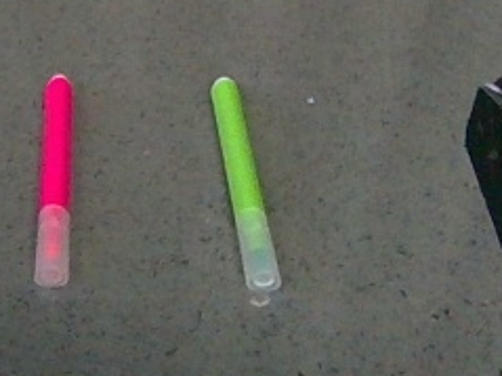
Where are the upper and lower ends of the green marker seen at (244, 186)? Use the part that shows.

(221, 78) and (269, 304)

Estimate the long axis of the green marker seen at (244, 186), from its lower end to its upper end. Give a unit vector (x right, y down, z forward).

x=-0.15, y=-0.77, z=0.62

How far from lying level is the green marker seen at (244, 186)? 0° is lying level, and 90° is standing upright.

4°

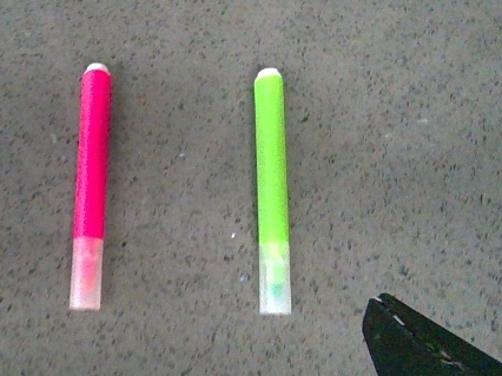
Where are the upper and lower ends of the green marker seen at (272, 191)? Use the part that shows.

(268, 68) and (276, 314)

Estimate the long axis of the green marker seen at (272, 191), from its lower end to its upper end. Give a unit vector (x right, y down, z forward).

x=-0.03, y=-0.98, z=0.21

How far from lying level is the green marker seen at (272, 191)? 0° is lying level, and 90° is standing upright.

2°

